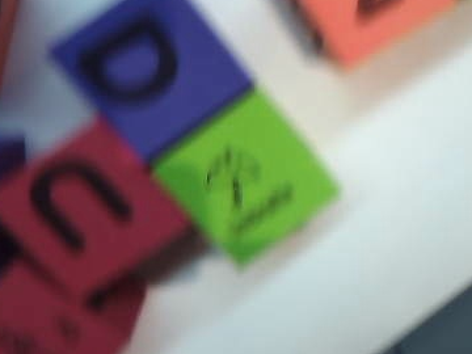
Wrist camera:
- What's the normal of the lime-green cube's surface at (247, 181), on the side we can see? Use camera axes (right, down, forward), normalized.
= [0.03, 0.23, -0.97]
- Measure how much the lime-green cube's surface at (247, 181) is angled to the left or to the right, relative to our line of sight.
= 3 degrees to the right
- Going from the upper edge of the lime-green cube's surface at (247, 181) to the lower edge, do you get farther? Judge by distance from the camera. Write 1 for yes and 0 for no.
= 1
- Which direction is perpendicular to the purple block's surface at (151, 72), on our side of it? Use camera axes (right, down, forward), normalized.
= [0.02, 0.21, -0.98]
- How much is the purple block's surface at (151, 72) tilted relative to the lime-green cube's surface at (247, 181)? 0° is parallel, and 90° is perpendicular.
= 1 degree
